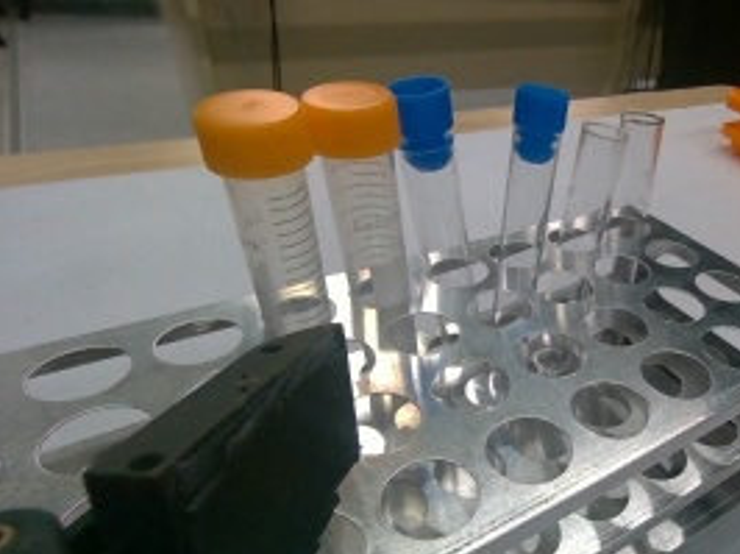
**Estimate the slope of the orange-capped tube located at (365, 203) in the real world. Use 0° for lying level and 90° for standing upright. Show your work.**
Ends: lower (384, 313); upper (345, 83)
Axis, upper to lower (right, down, forward): [0.13, 0.83, 0.55]
Up: [-0.06, -0.84, -0.54]
Result: 86°

